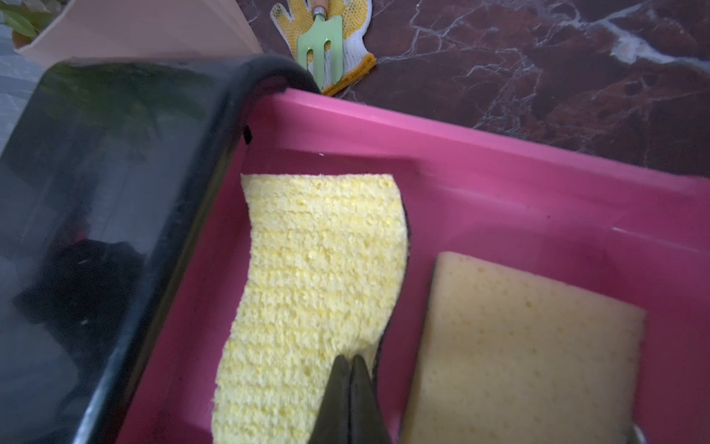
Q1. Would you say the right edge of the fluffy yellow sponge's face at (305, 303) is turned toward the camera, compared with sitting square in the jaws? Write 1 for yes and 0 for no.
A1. 1

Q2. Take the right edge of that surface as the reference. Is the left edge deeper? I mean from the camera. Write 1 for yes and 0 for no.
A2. 1

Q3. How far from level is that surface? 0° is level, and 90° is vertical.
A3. 13 deg

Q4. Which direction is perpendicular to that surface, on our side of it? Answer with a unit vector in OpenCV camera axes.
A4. (-0.12, -0.25, -0.96)

